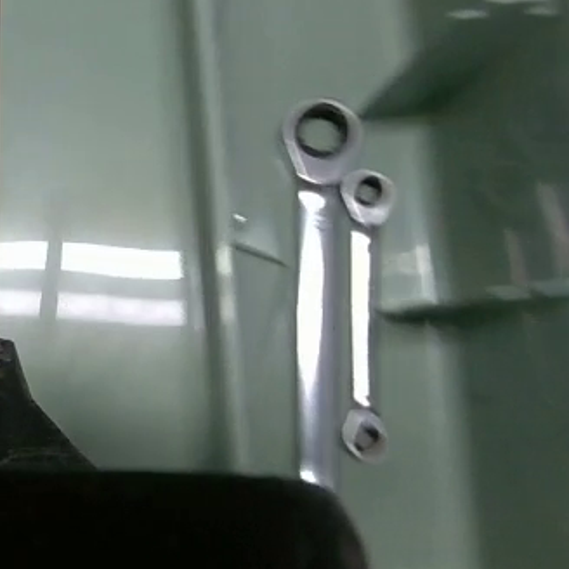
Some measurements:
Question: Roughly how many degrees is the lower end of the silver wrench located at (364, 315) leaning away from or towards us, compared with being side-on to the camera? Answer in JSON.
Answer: {"direction": "towards", "degrees": 2}

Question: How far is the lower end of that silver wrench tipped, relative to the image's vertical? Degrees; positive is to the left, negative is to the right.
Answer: 1

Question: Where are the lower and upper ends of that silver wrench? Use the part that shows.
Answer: (361, 461) and (366, 170)

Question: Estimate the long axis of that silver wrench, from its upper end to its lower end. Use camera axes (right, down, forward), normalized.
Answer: x=-0.02, y=1.00, z=-0.06

